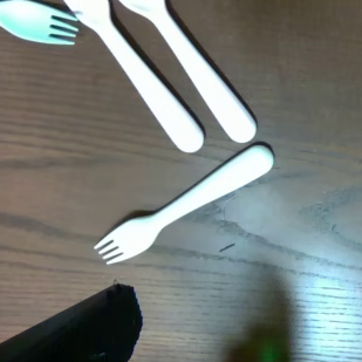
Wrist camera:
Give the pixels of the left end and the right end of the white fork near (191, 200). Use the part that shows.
(101, 257) and (270, 151)
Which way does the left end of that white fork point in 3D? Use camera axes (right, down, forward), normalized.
x=-0.78, y=0.52, z=0.34
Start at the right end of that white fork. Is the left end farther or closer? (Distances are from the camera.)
Farther.
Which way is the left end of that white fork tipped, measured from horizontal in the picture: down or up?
Down.
